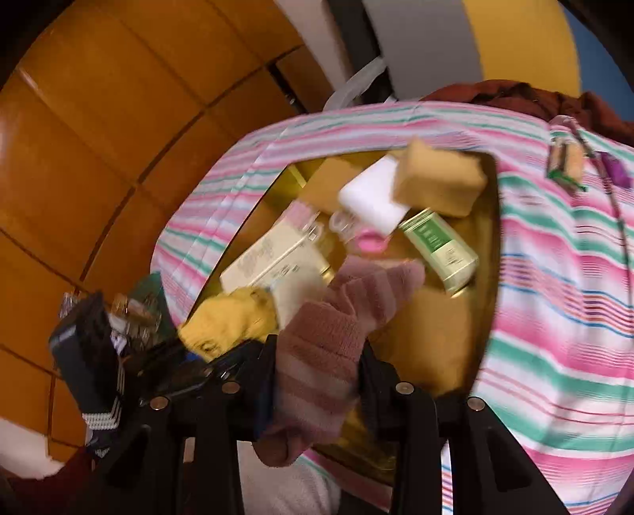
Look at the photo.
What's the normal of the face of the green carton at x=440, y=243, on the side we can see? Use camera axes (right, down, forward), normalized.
[-0.50, -0.52, -0.69]
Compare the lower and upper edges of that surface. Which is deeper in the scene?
the upper edge
